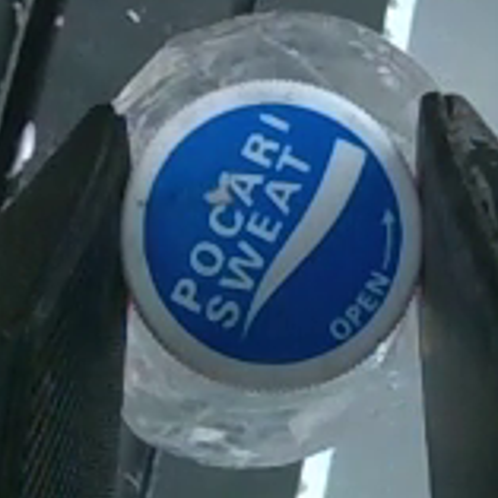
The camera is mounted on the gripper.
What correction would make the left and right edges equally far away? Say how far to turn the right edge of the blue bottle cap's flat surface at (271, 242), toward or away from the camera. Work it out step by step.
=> Normal (right, down, forward): x=0.00, y=0.03, z=-1.00
Result: Turn it 1° toward the camera.
